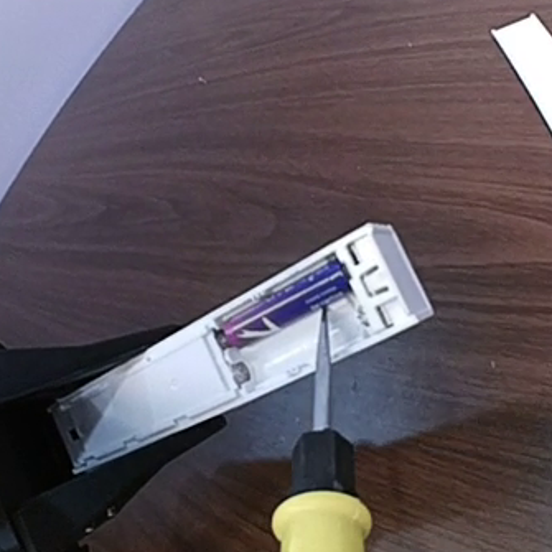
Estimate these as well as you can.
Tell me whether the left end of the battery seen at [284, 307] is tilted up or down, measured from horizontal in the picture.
down
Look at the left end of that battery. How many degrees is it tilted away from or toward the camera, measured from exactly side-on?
away from the camera by 26°
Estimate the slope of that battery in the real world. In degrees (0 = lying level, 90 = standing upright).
6°
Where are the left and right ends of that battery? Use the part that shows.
[222, 340] and [347, 273]
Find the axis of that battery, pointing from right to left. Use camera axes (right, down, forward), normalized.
[-0.79, 0.45, 0.42]
